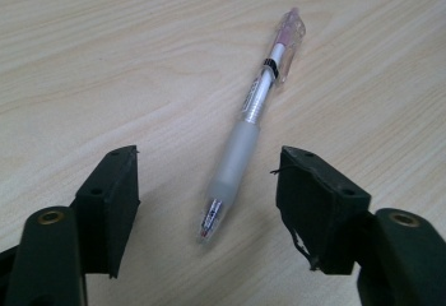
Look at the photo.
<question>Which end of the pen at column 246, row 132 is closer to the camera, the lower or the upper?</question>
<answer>The lower end.</answer>
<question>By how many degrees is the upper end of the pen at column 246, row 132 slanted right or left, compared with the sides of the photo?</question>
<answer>23 degrees right.</answer>
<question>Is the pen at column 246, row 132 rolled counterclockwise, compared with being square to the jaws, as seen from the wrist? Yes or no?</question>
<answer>No.</answer>
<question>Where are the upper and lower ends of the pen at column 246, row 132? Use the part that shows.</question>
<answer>column 297, row 8 and column 200, row 242</answer>
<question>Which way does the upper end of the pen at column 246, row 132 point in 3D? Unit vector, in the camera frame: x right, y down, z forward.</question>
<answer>[0.35, -0.78, 0.51]</answer>
